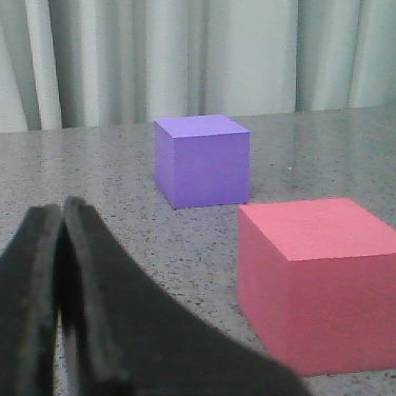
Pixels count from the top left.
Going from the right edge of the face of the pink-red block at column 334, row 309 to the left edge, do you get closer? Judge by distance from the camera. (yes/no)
Yes
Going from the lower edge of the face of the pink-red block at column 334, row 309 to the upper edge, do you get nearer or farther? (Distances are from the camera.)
Nearer
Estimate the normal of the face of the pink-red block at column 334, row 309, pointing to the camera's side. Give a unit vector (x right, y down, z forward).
(0.25, 0.39, -0.89)
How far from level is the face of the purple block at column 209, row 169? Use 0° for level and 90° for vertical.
89 degrees
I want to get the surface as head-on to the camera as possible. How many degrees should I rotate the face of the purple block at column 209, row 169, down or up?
Turn it 22 degrees up
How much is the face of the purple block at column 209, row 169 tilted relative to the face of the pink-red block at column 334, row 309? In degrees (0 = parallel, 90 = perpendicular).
4 degrees
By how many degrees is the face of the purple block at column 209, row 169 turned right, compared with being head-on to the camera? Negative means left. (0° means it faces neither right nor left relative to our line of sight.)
21
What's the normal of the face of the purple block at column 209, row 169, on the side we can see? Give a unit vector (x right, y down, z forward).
(0.31, 0.40, -0.86)
